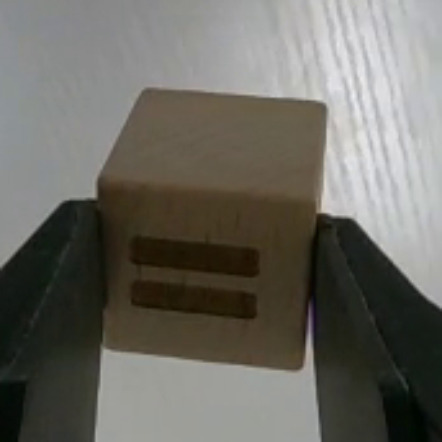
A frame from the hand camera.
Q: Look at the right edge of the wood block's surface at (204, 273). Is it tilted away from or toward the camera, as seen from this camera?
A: toward
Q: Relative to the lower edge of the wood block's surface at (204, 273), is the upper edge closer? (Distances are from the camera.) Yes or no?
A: yes
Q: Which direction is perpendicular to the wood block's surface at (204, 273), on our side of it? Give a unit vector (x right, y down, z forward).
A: [-0.15, 0.54, -0.83]
